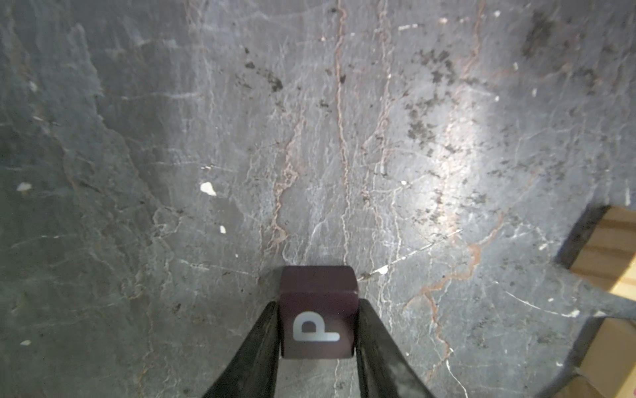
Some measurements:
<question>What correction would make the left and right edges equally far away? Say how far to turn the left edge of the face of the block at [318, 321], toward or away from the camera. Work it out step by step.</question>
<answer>Normal (right, down, forward): [0.02, 0.25, -0.97]
Result: Turn it 2° away from the camera</answer>
